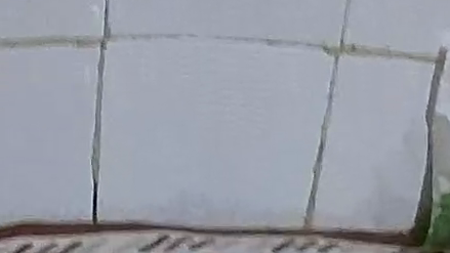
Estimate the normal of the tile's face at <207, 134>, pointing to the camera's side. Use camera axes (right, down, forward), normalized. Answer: [0.25, 0.30, -0.92]
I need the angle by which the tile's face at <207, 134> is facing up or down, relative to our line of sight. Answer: 19 degrees down
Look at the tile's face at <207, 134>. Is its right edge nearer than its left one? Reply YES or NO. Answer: NO
